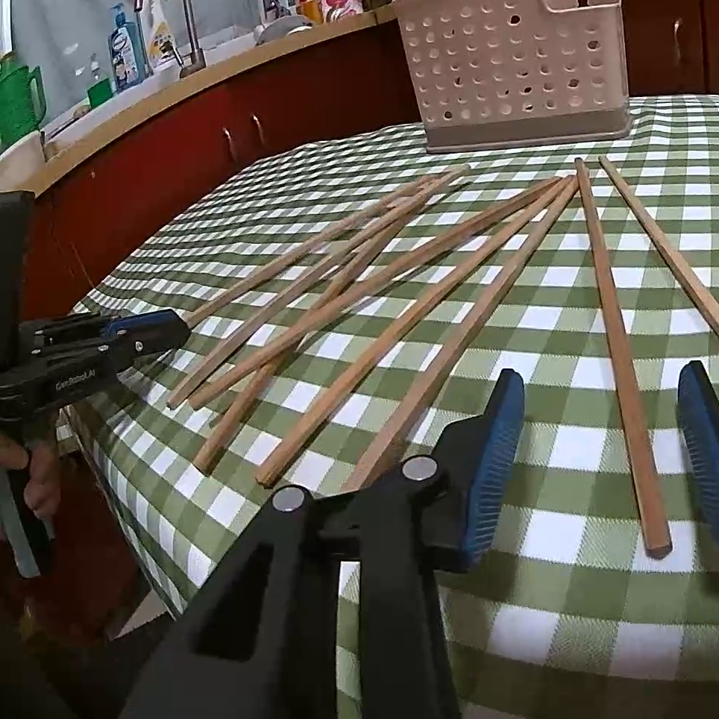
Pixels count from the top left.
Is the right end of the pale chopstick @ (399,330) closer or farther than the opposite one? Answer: farther
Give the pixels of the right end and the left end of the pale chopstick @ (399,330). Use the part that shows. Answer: (557,187) and (256,479)
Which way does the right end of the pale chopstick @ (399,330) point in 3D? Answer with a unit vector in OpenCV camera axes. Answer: (0.69, -0.65, 0.31)
